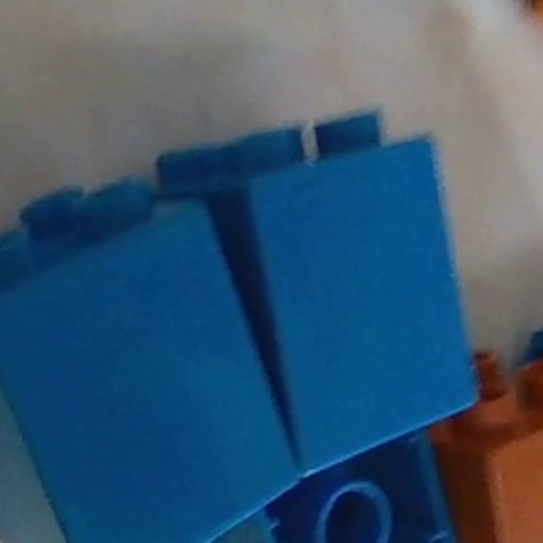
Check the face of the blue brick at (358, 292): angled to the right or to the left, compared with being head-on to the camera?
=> Right
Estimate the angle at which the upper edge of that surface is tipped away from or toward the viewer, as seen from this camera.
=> Toward by 1 degree
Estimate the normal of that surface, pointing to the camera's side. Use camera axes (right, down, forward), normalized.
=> x=0.61, y=0.00, z=-0.79
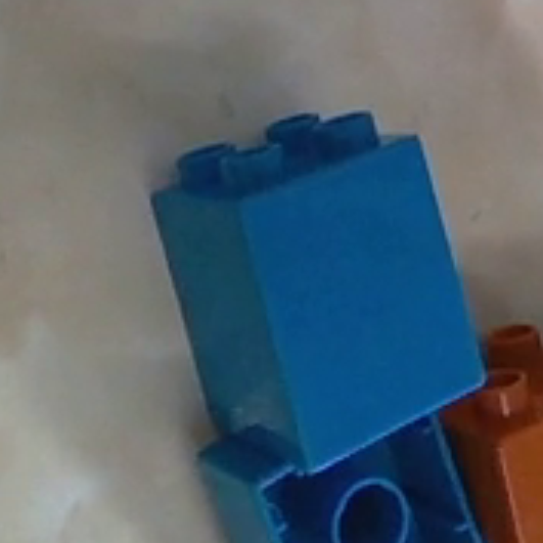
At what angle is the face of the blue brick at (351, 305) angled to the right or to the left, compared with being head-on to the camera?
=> Right by 31 degrees
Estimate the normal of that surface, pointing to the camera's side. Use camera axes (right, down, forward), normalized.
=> x=0.45, y=0.07, z=-0.89
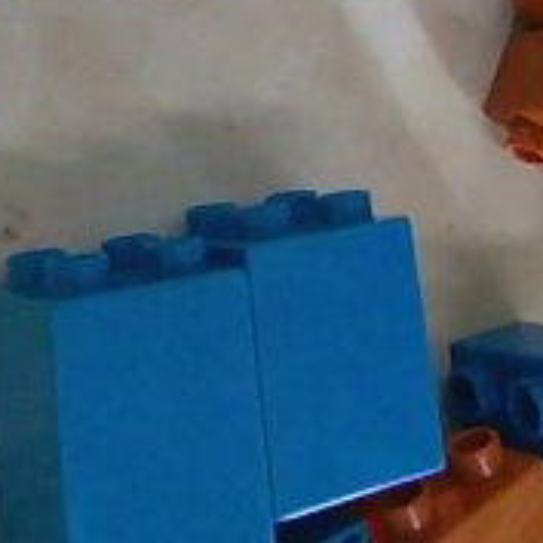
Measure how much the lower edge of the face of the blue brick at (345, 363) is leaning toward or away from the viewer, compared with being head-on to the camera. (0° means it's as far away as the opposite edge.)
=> Away by 6 degrees
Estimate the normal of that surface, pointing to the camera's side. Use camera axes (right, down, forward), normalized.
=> x=0.51, y=0.04, z=-0.86
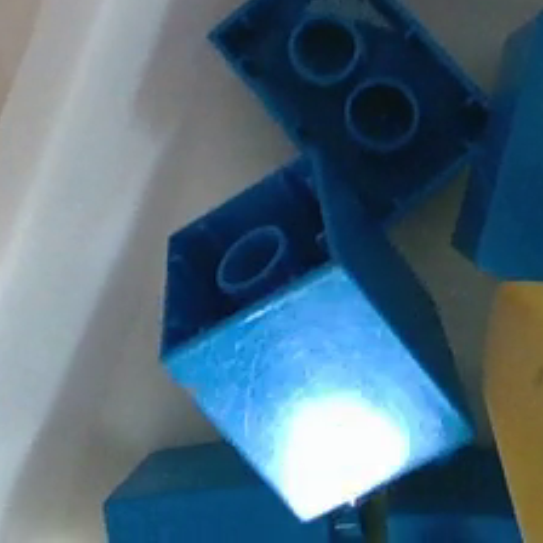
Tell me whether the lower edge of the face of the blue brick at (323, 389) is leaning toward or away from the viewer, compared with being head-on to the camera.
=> Away
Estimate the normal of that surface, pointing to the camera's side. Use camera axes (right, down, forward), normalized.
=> x=-0.03, y=0.46, z=-0.89
